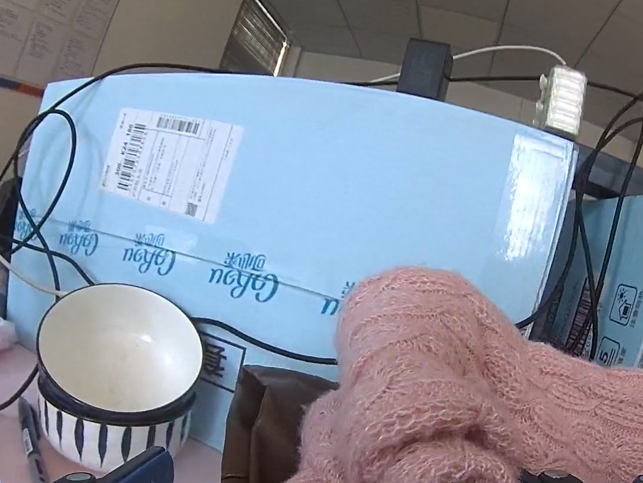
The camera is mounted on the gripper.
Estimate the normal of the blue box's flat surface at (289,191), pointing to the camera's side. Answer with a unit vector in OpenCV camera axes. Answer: (-0.32, -0.03, -0.95)
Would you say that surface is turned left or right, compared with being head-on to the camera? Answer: left
